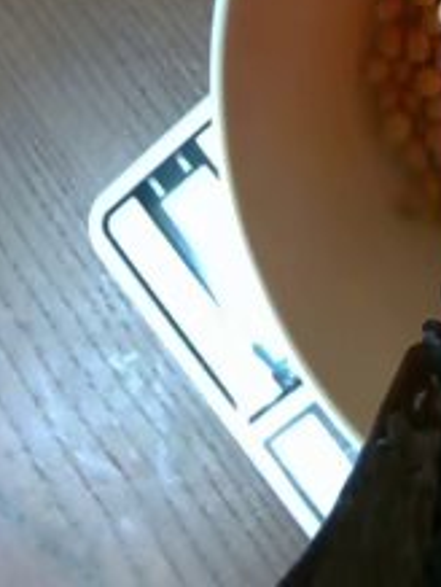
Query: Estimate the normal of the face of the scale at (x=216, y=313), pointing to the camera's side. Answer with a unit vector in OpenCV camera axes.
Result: [-0.45, 0.26, -0.86]
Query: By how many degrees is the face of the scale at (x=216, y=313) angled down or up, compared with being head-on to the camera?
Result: Down by 18 degrees
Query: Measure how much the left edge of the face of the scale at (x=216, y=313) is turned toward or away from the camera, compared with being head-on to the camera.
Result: Away from the camera by 28 degrees
